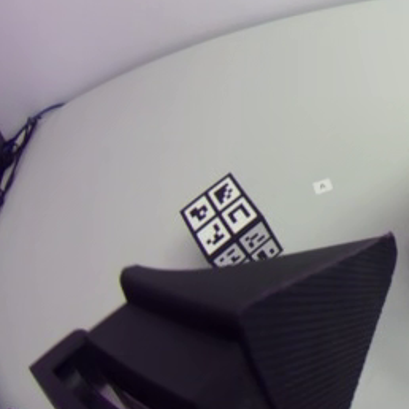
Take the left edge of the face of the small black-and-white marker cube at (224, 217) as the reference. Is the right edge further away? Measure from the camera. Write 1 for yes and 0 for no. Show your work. Normal (right, down, forward): [-0.42, -0.54, -0.73]
Result: 0
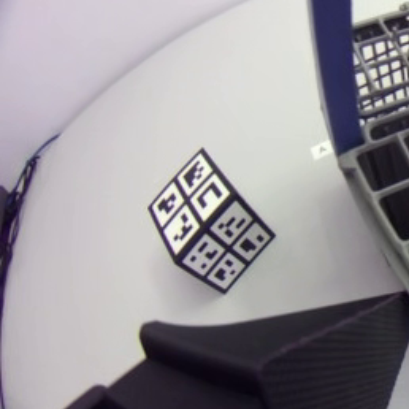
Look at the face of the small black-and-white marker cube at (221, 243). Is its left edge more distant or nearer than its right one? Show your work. Normal (right, down, forward): [0.40, 0.53, -0.75]
Result: nearer
